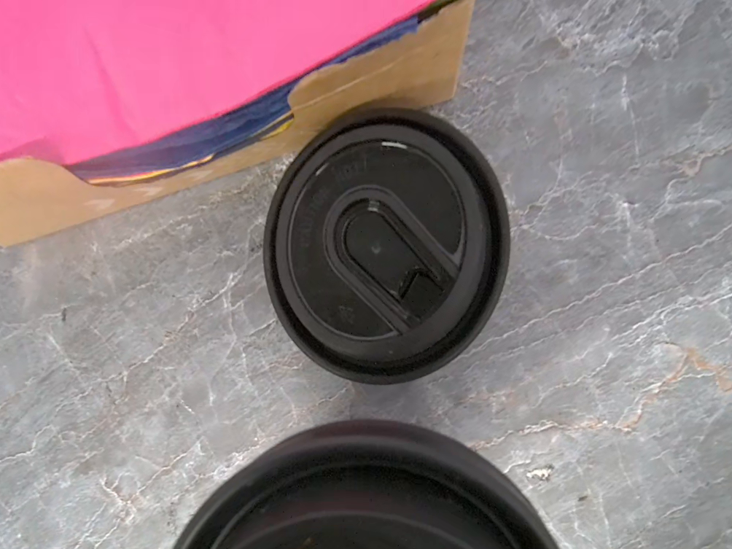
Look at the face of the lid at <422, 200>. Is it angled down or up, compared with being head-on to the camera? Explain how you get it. Normal (right, down, forward): [-0.16, -0.14, -0.98]
Result: up
